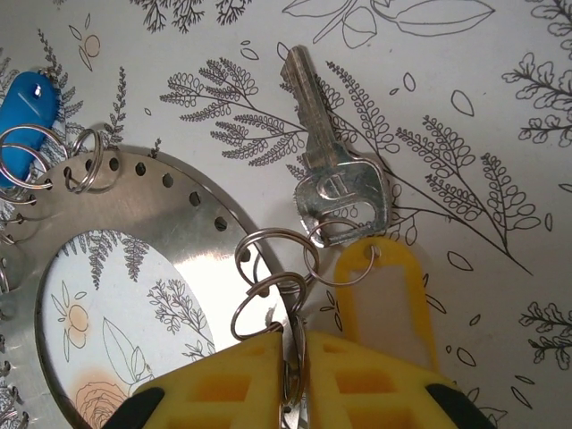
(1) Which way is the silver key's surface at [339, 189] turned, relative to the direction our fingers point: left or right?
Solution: left
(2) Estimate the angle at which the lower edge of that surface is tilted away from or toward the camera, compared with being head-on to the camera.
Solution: 5 deg away from the camera
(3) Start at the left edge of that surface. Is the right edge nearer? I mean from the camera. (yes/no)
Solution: yes
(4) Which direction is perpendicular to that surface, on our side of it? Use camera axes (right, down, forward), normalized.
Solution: x=-0.38, y=0.14, z=-0.91
